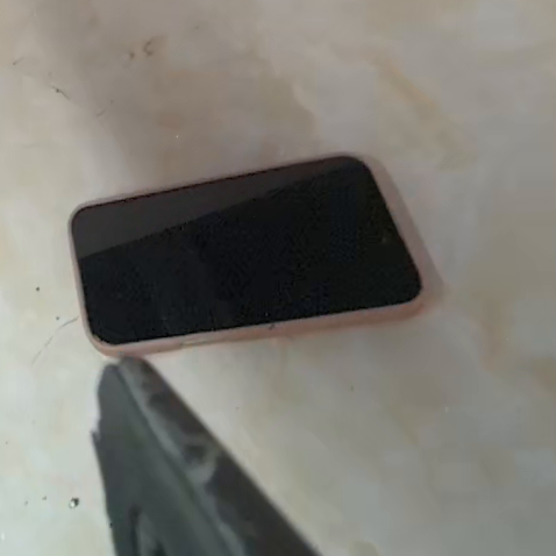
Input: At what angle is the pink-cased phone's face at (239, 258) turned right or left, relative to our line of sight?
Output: Left by 4°
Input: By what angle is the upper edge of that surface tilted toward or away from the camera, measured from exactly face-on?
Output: Away from the camera by 23°
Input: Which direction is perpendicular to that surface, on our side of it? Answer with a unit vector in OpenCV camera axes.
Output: x=-0.03, y=-0.38, z=-0.92
